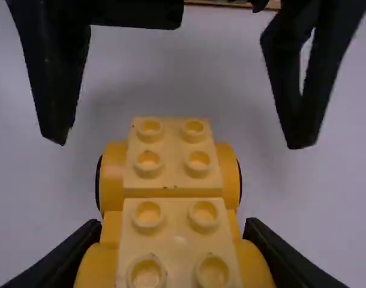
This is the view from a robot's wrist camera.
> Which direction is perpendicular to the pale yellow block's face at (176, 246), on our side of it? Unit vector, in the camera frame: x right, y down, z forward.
x=0.07, y=-0.71, z=-0.70
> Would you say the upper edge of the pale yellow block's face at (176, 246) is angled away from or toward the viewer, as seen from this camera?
Away from the viewer
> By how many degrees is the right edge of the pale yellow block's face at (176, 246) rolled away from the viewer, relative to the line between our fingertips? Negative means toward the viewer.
3
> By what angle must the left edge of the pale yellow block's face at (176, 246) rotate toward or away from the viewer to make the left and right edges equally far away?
Turn it away from the viewer by 3°
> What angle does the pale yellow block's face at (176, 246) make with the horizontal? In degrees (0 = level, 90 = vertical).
1°
